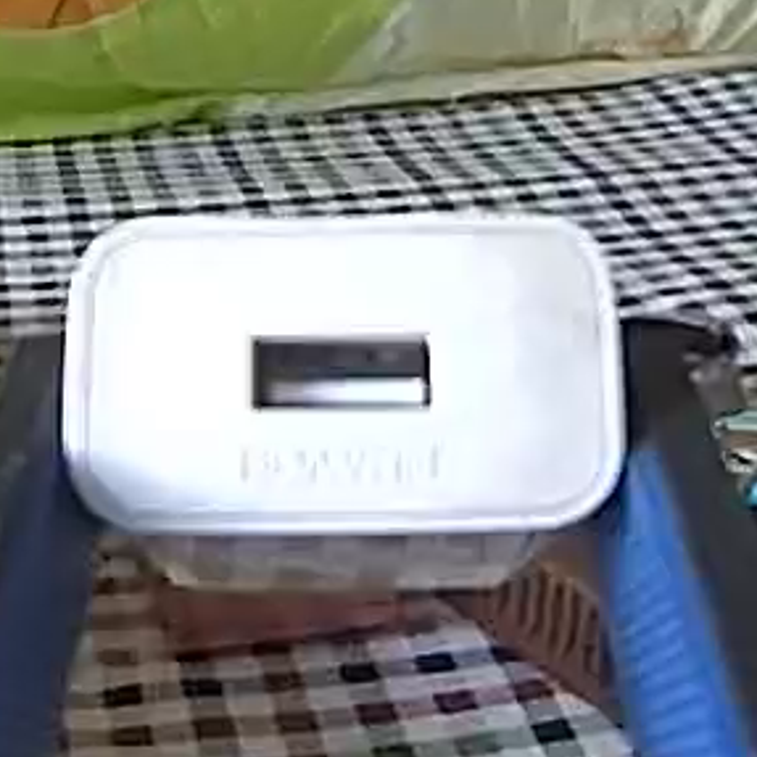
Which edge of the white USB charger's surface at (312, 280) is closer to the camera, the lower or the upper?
The lower edge.
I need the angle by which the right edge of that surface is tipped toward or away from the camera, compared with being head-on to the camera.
1 degree away from the camera.
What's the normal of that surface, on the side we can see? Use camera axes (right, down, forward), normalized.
[0.06, -0.20, -0.98]
